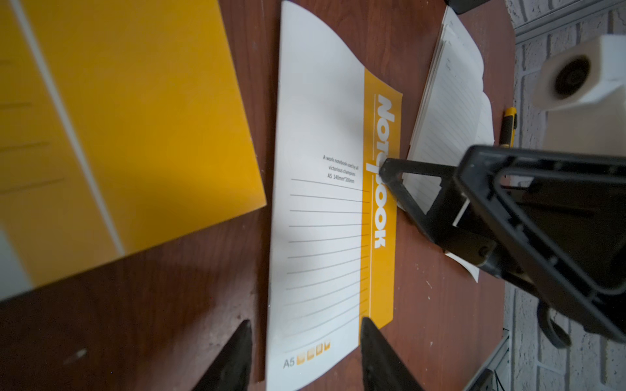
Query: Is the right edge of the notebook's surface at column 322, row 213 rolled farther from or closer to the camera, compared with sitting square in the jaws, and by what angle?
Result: Farther from the camera by 40°.
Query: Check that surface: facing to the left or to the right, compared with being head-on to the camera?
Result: To the right.
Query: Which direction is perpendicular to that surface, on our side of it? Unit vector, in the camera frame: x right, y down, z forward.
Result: (0.65, 0.00, -0.76)
